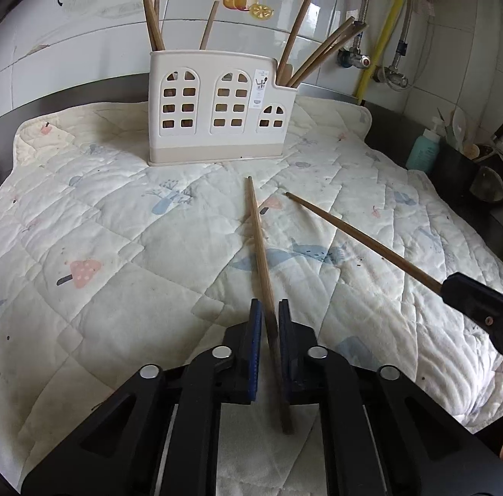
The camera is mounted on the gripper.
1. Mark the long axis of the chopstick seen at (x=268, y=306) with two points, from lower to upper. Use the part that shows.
(x=288, y=433) and (x=250, y=176)
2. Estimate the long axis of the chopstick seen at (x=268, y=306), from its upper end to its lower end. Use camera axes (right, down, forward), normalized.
[0.08, 0.72, -0.69]
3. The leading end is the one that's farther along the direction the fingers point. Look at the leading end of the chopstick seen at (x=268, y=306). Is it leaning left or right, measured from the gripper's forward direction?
left
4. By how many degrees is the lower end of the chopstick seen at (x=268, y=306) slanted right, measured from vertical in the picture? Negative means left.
8
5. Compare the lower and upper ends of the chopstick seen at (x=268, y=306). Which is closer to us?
lower
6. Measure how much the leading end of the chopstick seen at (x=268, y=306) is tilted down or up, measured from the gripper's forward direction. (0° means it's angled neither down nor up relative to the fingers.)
31° up
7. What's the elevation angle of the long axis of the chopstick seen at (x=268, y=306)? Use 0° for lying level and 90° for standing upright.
2°
